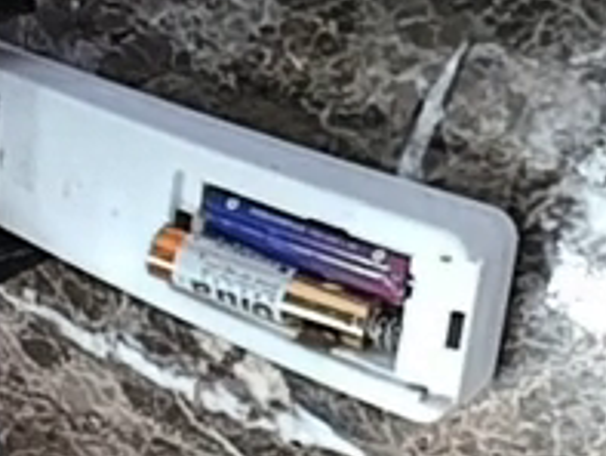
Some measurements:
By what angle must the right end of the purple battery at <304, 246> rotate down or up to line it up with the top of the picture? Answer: Turn it up by 20 degrees
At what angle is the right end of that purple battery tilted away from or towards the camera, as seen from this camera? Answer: Towards the camera by 29 degrees
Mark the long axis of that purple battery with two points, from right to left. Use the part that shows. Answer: <412, 284> and <198, 205>
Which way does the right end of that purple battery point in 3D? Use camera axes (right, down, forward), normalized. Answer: [0.82, 0.29, -0.49]
